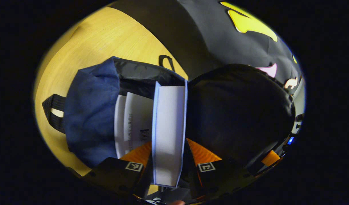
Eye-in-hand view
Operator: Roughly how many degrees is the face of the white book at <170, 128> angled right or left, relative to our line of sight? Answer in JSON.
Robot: {"direction": "left", "degrees": 6}
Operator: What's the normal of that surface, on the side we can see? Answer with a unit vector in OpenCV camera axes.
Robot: (-0.06, -0.18, -0.98)
